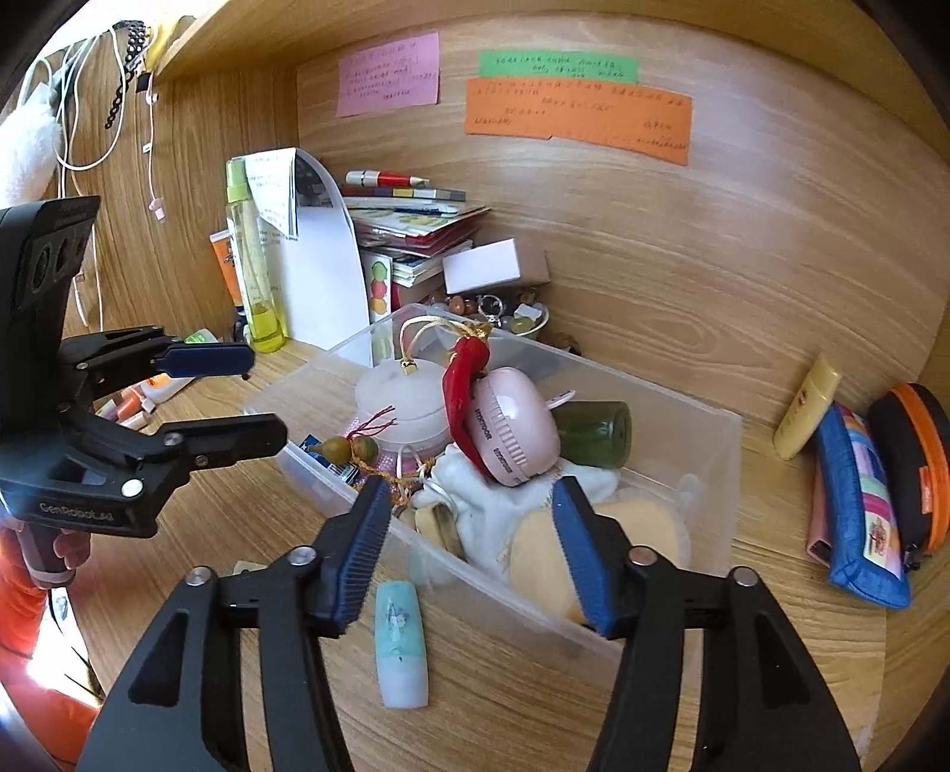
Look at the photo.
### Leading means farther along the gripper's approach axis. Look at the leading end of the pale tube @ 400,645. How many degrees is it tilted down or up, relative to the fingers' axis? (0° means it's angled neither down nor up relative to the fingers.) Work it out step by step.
Ends: upper 395,580; lower 406,709
Axis, lower to upper (right, down, forward): (-0.16, -0.60, 0.78)
Fingers: (-0.02, -0.23, 0.97)
Result: up by 24 degrees

